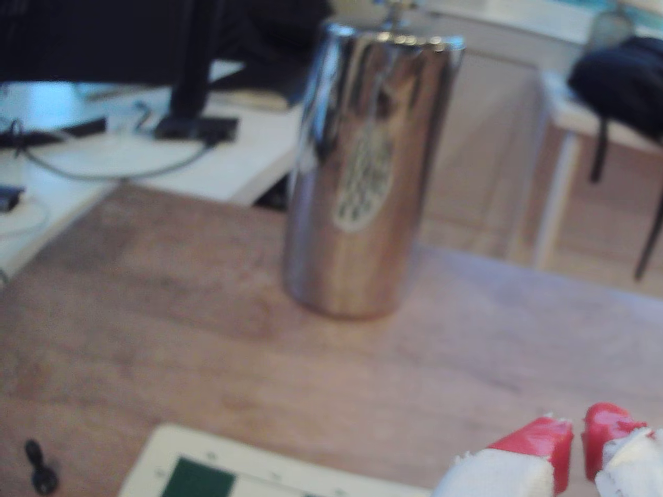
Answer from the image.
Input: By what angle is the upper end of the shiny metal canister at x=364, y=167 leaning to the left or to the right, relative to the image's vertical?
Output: Right by 12°.
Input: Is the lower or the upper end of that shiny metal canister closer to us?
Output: Upper.
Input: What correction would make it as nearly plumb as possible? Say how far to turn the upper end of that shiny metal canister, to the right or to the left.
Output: Turn it left by 1°.
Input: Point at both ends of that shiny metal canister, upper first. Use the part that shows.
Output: x=398, y=24 and x=337, y=316
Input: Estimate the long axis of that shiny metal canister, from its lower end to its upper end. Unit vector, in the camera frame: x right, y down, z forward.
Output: (0.14, -0.88, -0.45)
